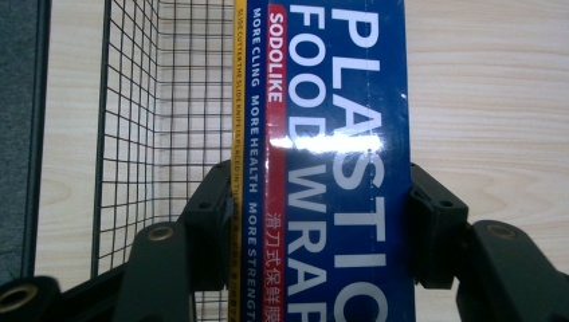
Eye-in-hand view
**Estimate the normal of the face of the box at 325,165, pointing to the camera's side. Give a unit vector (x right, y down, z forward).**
x=0.11, y=-0.14, z=-0.98

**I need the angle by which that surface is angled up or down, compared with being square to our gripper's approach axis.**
Up by 25°

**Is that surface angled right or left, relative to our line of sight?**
Right

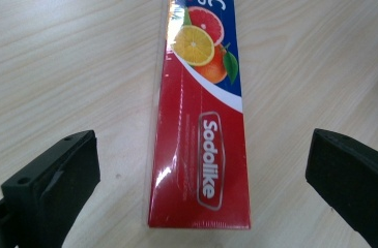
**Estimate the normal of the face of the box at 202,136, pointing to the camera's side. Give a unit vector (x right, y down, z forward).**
x=0.21, y=-0.30, z=-0.93

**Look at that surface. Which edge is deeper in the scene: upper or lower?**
The upper edge

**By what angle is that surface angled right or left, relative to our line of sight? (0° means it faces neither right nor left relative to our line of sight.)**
Right by 16°

